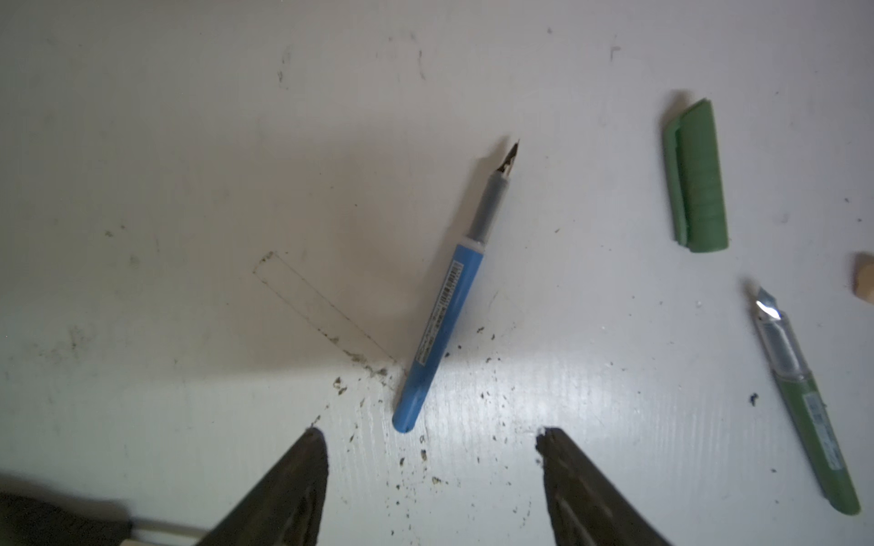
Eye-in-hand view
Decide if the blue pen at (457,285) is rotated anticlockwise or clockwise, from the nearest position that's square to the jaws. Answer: Clockwise
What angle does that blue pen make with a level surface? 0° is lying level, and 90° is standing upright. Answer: 2°
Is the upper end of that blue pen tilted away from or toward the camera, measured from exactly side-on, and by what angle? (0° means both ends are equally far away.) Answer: Toward by 5°
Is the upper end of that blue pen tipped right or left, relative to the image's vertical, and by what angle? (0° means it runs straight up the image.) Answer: Right by 22°
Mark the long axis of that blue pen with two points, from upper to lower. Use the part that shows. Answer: (514,141) and (399,431)
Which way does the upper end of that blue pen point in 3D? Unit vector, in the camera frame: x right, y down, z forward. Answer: [0.39, -0.92, -0.06]
